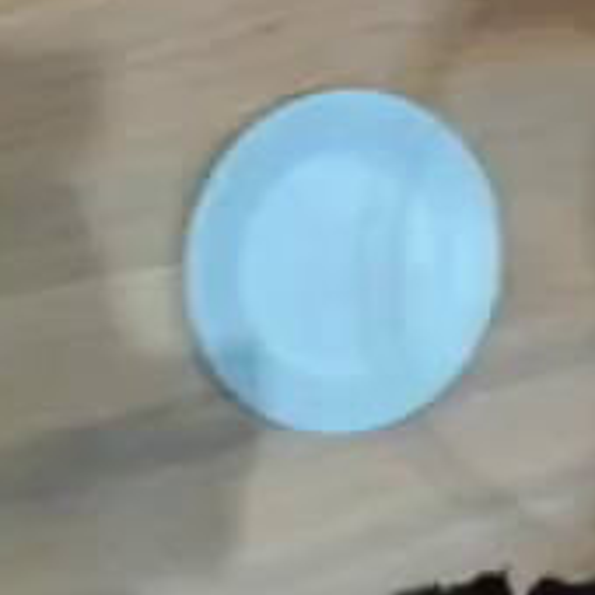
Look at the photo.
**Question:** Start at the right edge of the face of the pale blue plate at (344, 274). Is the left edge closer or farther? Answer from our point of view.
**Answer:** closer

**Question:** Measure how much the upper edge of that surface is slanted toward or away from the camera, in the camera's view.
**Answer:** 3° toward

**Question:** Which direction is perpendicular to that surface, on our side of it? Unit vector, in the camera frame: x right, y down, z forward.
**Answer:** [0.34, 0.07, -0.94]

